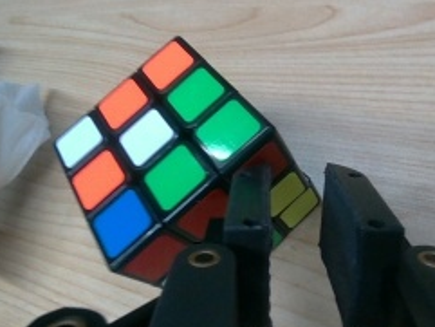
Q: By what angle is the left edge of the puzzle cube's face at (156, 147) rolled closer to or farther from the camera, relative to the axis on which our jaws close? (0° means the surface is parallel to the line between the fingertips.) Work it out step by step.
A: Normal (right, down, forward): (-0.32, -0.46, -0.83)
Line between the fingertips: (1.00, 0.00, -0.10)
Result: 14 deg farther
